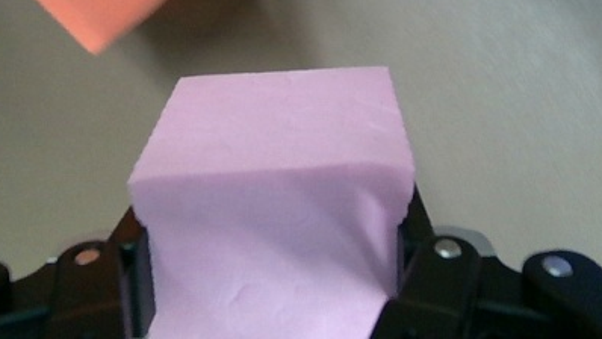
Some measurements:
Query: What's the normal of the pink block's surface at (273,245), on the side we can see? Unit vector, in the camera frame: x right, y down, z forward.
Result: [-0.03, 0.49, -0.87]
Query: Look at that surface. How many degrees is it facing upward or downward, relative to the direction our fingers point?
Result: 4° down
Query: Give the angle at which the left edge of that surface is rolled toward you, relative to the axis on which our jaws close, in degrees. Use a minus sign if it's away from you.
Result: 0
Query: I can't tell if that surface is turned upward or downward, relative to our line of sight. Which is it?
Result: Down
